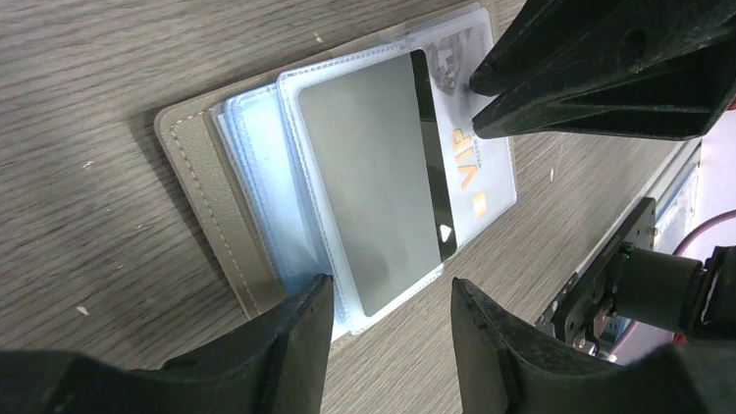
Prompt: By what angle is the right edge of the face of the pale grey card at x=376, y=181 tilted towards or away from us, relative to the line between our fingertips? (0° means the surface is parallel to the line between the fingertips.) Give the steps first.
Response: Normal (right, down, forward): (0.64, 0.16, -0.75)
Line between the fingertips: (1.00, 0.00, -0.07)
Result: away by 43 deg

